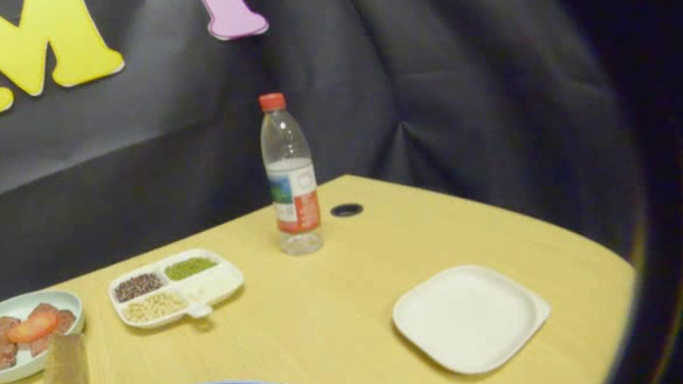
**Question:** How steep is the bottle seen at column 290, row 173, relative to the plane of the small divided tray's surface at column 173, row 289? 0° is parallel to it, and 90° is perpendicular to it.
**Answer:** 81 degrees

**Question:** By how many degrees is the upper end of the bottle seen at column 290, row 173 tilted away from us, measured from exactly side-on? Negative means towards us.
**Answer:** -6

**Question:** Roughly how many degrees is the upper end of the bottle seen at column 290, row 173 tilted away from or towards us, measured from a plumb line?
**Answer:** Away from us by 8 degrees

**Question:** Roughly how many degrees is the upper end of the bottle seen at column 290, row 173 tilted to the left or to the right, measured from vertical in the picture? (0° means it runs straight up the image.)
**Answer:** To the left by 12 degrees

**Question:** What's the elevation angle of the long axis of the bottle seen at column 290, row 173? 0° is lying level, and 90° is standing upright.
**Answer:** 82 degrees

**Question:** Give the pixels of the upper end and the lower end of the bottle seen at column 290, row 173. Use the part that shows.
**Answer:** column 268, row 93 and column 303, row 254

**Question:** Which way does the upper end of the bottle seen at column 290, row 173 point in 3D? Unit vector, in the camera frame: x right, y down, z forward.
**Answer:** [-0.12, -0.98, -0.17]

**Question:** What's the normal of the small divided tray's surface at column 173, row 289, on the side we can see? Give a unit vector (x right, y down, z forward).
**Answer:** [-0.16, -0.94, -0.31]

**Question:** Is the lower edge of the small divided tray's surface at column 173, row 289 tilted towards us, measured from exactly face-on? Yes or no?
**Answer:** Yes

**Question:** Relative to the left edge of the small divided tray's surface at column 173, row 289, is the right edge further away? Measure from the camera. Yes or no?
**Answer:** No

